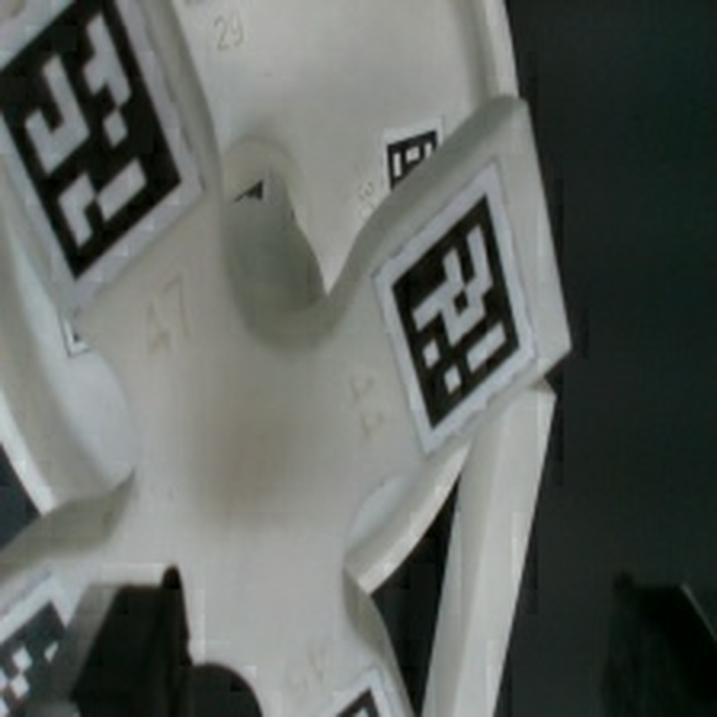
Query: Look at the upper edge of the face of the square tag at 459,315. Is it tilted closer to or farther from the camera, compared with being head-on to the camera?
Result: closer
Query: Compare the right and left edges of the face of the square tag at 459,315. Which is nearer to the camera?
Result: left
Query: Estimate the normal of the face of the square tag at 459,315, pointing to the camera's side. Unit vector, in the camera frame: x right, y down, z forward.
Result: (0.16, 0.37, -0.91)
